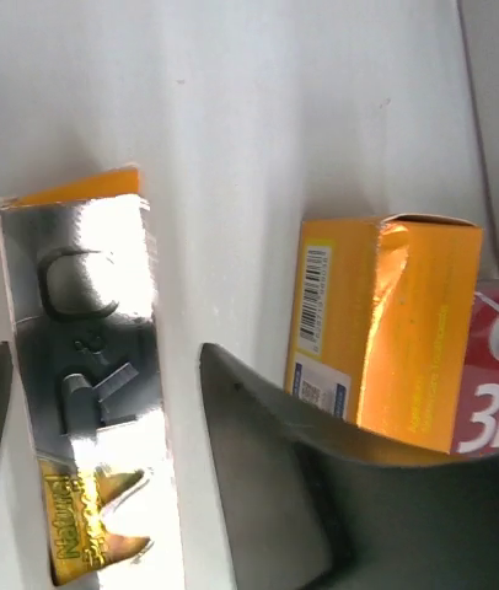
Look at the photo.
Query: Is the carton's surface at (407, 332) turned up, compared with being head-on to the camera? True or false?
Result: False.
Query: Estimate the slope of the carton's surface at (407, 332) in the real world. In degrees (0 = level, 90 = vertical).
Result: 0°.
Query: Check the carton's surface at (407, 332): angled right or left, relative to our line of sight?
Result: Right.
